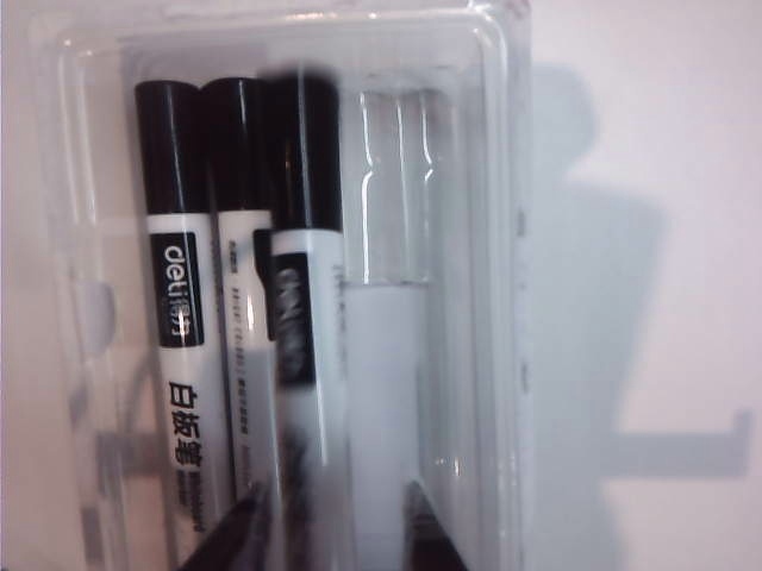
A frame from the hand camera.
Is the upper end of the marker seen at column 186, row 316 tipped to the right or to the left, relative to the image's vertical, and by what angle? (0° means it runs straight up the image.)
Left by 5°.
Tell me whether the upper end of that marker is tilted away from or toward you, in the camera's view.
Toward.
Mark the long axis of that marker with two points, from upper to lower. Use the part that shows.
column 163, row 81 and column 208, row 555
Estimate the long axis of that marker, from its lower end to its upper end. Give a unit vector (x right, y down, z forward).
x=-0.06, y=-0.99, z=-0.10
